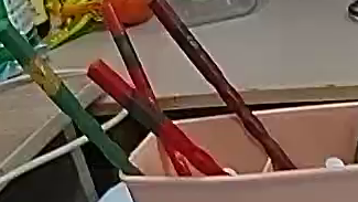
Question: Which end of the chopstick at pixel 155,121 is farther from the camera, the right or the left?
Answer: The right end

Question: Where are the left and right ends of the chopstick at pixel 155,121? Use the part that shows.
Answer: 90,65 and 222,177

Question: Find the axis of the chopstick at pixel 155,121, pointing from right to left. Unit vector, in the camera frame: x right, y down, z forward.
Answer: (-0.71, -0.62, -0.34)

